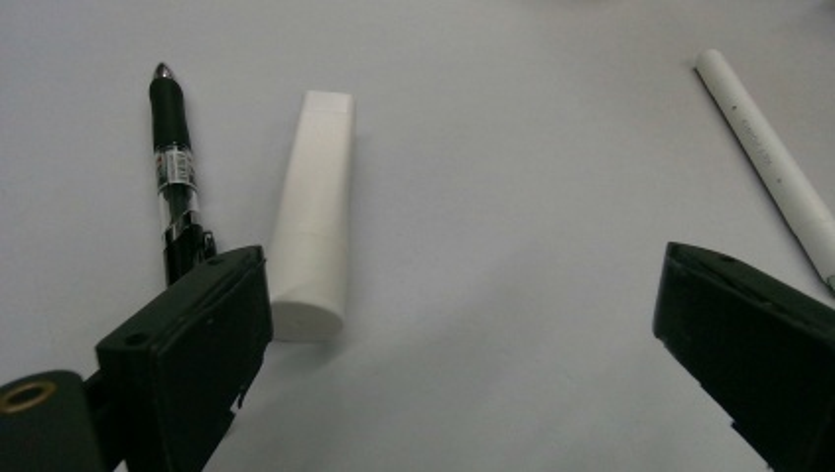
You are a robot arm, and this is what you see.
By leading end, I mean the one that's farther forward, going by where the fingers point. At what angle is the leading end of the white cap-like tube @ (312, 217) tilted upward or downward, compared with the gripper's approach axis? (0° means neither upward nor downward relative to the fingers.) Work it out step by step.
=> Ends: upper (326, 91); lower (300, 341)
Axis, lower to upper (right, down, forward): x=-0.06, y=-0.81, z=0.58
Fingers: x=0.00, y=-0.30, z=0.95
Result: 37 deg up
